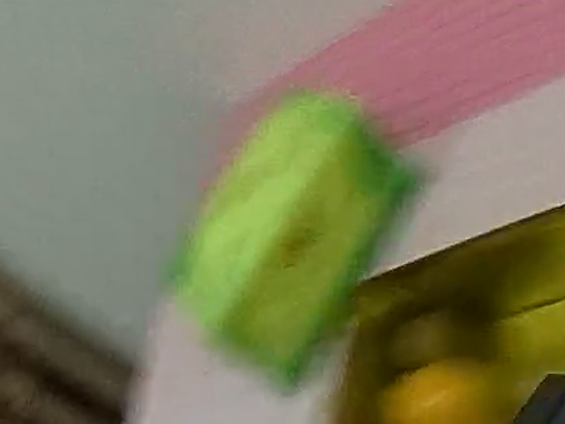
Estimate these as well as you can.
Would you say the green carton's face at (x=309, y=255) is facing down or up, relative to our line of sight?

Down.

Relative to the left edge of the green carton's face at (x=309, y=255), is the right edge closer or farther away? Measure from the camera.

Farther away.

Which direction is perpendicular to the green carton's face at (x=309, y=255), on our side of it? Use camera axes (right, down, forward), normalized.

(0.30, 0.21, -0.93)

